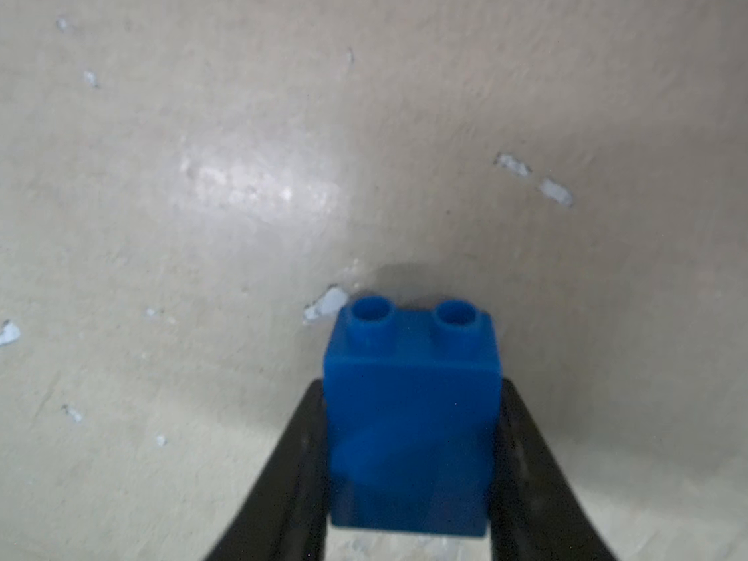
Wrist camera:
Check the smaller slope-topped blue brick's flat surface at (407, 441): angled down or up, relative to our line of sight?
Down.
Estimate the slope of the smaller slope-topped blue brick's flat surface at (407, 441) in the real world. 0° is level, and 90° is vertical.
4 deg.
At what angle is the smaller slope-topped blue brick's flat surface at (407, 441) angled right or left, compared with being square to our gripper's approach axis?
2 deg left.
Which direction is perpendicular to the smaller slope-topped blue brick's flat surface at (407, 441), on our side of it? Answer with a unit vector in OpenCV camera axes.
x=-0.12, y=0.45, z=-0.88
